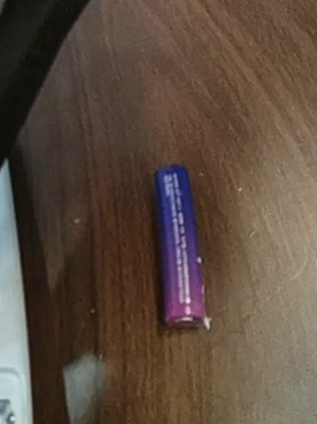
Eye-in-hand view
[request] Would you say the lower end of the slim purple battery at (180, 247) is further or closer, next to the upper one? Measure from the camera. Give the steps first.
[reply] Ends: lower (185, 329); upper (169, 165)
Axis, upper to lower (right, down, forward): (0.10, 0.86, -0.49)
Result: closer
